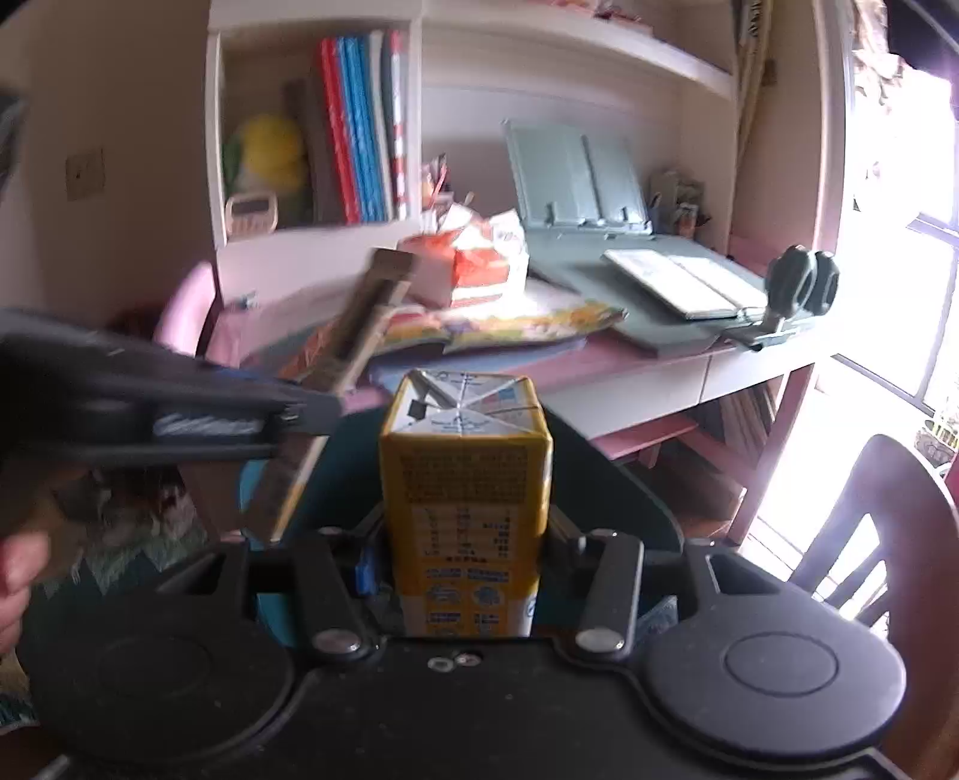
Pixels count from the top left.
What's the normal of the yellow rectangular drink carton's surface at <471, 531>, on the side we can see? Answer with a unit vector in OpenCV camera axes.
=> [0.02, 0.33, -0.94]
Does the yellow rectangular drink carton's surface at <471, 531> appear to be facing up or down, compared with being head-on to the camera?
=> Down
